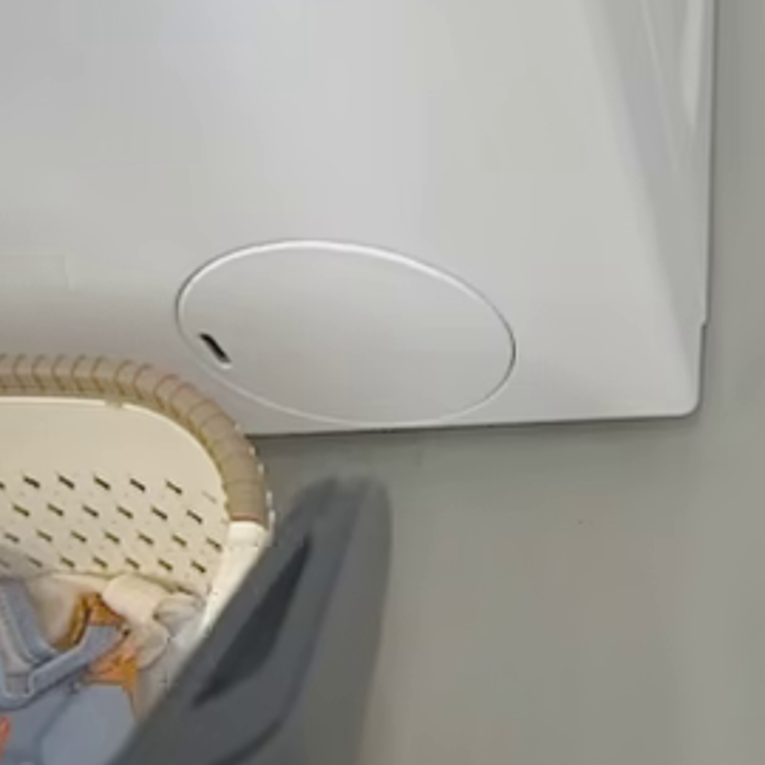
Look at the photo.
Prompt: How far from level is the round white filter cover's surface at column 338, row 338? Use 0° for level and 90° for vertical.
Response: 89°

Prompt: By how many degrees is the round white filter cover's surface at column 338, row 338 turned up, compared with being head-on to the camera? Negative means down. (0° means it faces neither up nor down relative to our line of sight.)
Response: -58

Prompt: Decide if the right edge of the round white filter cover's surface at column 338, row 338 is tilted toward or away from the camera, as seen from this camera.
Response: Toward the camera

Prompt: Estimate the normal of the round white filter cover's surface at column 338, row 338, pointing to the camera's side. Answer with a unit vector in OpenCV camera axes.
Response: (-0.14, 0.86, -0.49)

